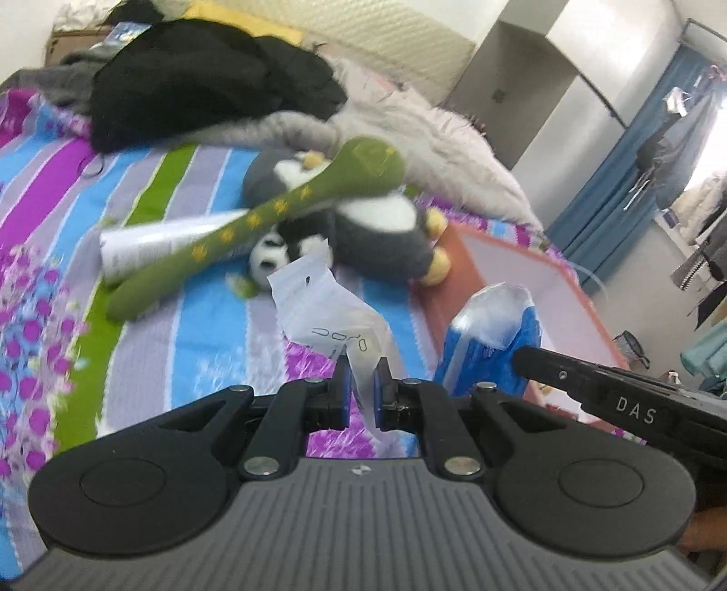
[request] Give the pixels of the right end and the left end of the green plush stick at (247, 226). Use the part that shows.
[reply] (398, 151) and (107, 316)
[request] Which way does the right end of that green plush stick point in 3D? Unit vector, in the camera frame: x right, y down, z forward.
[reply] x=0.70, y=-0.54, z=0.47
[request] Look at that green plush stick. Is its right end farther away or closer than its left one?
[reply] Farther away.
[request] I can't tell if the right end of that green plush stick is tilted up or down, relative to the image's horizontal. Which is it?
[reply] Up.
